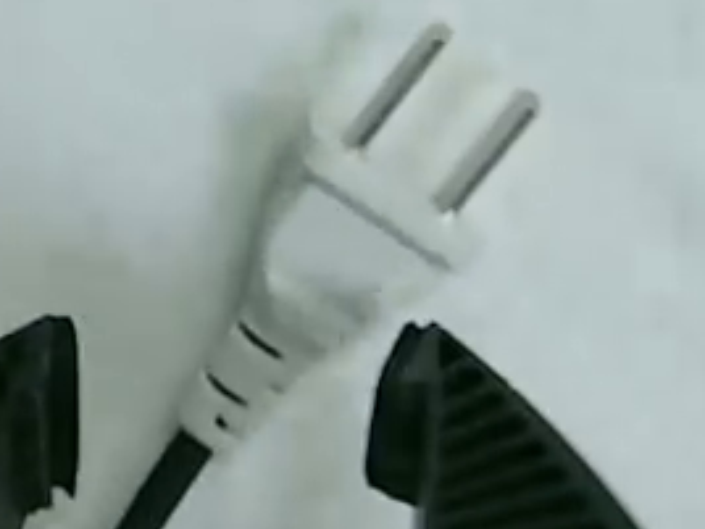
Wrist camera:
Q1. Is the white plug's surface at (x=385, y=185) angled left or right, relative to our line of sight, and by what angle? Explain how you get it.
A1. Normal (right, down, forward): x=0.04, y=0.13, z=-0.99
Result: 4° right

